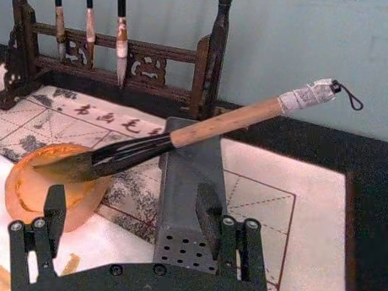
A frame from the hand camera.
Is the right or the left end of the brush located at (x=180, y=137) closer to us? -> Right
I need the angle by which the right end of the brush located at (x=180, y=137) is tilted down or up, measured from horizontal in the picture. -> Up by 18°
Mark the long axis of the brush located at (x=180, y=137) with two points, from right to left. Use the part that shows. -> (x=342, y=86) and (x=37, y=182)
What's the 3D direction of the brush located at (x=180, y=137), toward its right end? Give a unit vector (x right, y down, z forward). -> [0.92, -0.30, -0.24]
